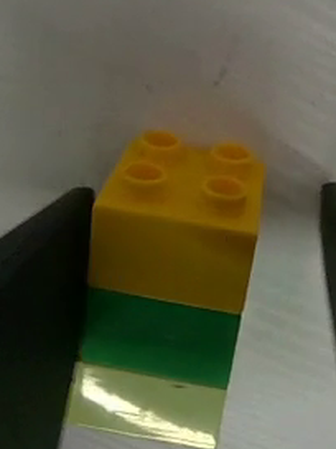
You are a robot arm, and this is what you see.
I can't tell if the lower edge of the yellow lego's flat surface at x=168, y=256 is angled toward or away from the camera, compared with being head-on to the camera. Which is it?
away from the camera

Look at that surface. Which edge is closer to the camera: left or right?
the right edge

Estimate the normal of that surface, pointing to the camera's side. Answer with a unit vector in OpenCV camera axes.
[-0.17, 0.47, -0.87]

